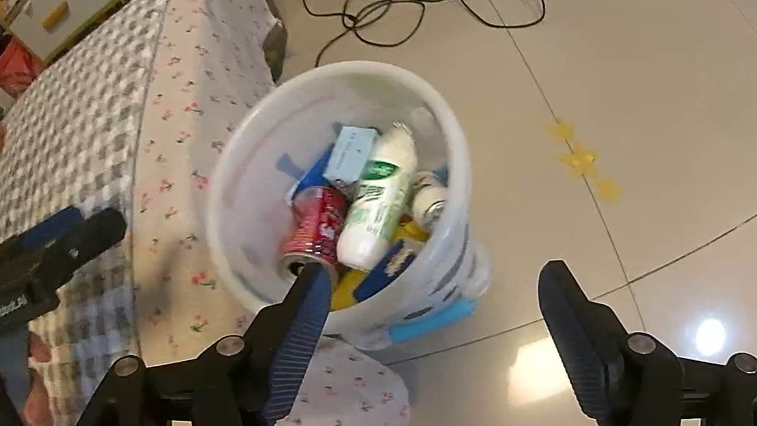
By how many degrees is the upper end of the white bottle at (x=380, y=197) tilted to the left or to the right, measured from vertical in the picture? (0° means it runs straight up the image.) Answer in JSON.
{"direction": "right", "degrees": 20}
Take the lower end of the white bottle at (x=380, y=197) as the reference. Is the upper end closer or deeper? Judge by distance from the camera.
deeper
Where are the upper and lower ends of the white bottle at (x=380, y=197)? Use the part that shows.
(x=406, y=125) and (x=355, y=269)
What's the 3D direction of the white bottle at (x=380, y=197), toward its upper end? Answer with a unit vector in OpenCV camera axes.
x=0.30, y=-0.85, z=0.44
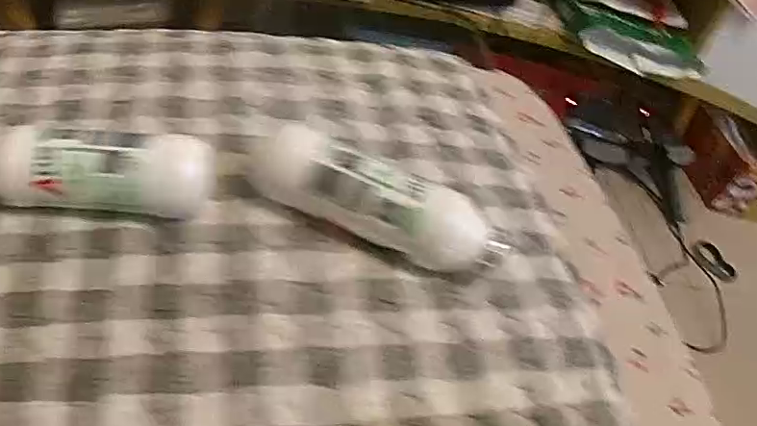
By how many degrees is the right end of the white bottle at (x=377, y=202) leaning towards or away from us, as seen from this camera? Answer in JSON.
{"direction": "towards", "degrees": 4}
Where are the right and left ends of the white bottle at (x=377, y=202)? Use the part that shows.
(x=500, y=263) and (x=253, y=147)
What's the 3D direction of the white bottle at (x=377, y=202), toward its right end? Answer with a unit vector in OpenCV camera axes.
x=0.90, y=0.43, z=-0.05
